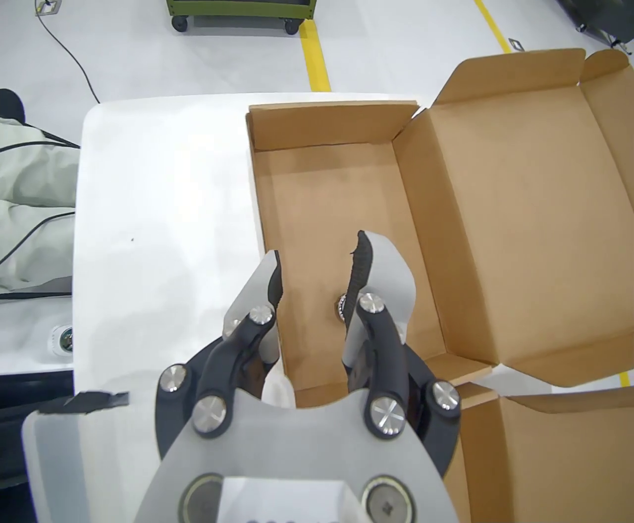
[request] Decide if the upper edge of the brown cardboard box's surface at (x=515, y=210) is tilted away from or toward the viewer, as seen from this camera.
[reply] Away from the viewer
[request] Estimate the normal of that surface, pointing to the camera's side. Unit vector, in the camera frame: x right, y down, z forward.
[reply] x=-0.19, y=-0.08, z=-0.98
